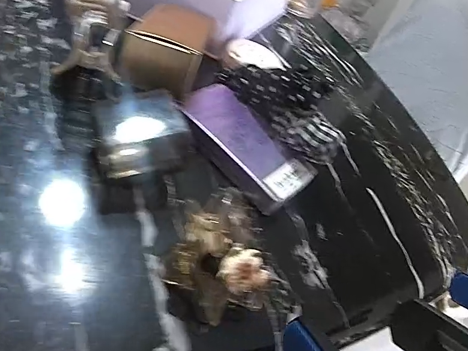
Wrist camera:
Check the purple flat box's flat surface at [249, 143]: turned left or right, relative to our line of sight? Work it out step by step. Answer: Normal (right, down, forward): [0.37, -0.62, -0.69]
Result: right
